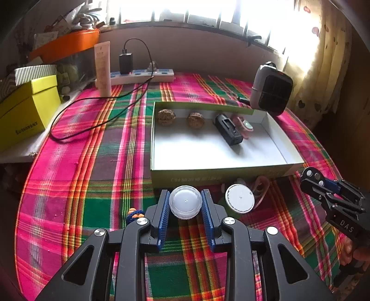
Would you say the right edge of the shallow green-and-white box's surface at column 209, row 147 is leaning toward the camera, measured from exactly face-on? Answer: No.
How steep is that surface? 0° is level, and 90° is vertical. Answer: 1°.
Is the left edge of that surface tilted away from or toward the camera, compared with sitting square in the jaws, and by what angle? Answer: Toward the camera by 6°.
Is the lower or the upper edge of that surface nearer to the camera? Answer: The lower edge.
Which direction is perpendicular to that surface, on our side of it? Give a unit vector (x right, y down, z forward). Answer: (0.12, -0.67, -0.73)
